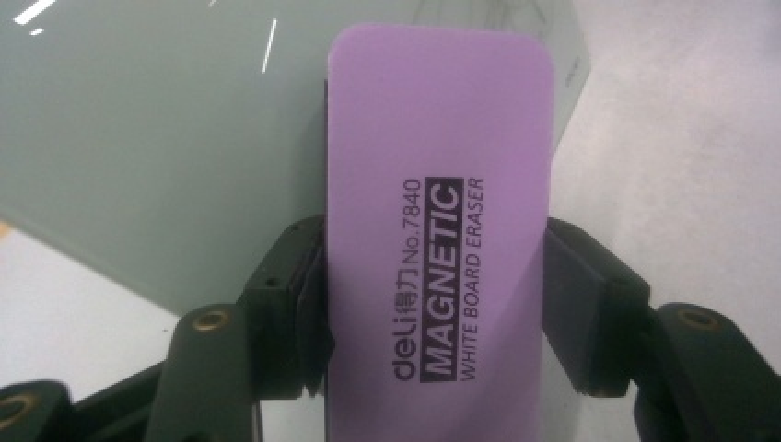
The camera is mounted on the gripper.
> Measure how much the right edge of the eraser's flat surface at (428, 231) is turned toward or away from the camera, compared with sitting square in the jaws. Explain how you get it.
Normal (right, down, forward): x=0.10, y=-0.02, z=-0.99
Line between the fingertips: x=1.00, y=0.01, z=0.00
Result: 6° away
